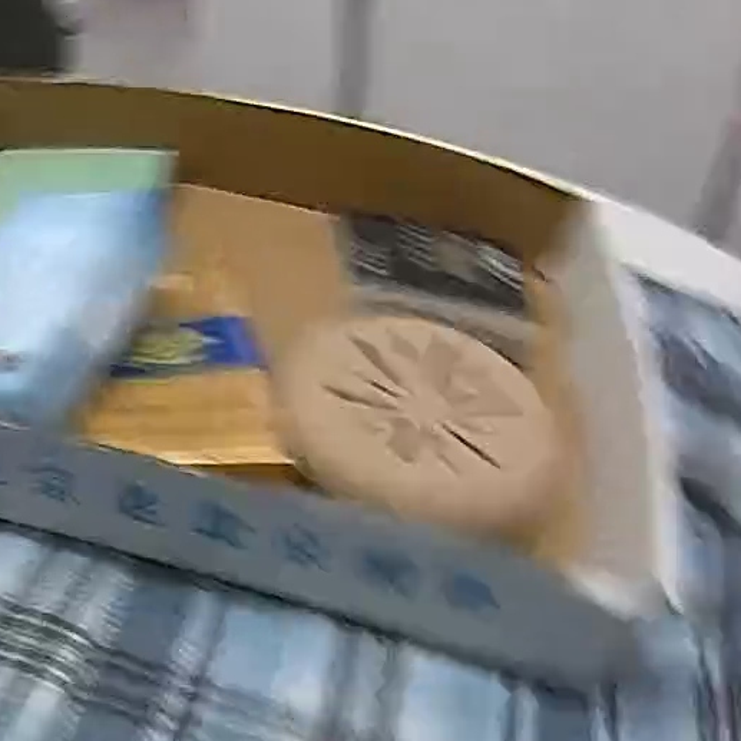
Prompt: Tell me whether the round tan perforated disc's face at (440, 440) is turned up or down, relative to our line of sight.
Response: up

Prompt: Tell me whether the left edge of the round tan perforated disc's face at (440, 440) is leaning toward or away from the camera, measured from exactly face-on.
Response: toward

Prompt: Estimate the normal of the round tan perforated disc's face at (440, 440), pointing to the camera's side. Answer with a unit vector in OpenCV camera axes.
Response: x=0.21, y=-0.77, z=-0.61

